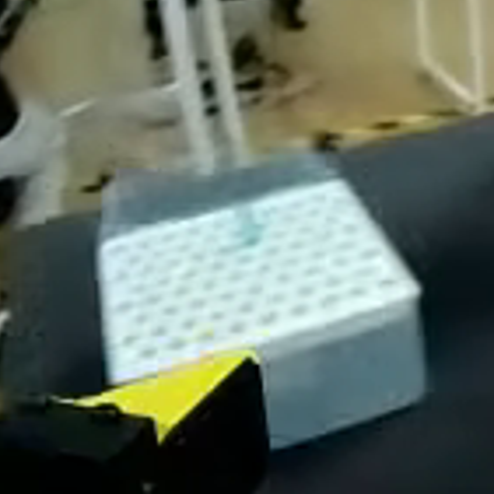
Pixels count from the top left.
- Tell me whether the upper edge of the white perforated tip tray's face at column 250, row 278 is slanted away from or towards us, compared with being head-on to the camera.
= Away from us.
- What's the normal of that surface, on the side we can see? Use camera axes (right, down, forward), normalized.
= x=-0.18, y=-0.80, z=-0.57
